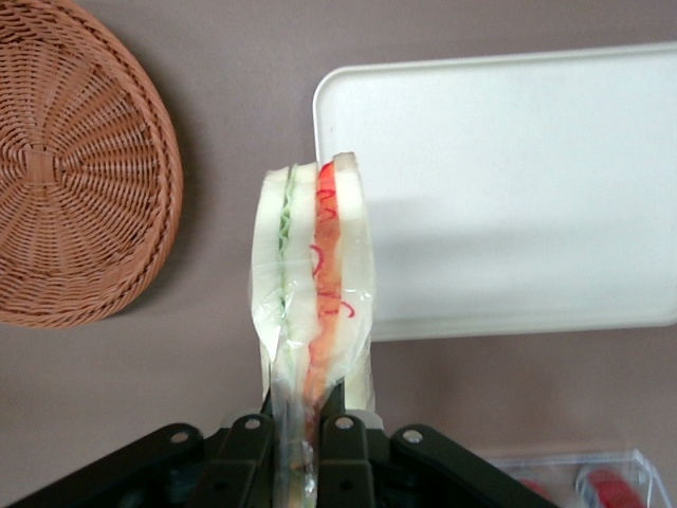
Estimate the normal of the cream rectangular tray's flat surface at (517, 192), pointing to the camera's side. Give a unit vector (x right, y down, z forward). (-0.01, 0.23, -0.97)
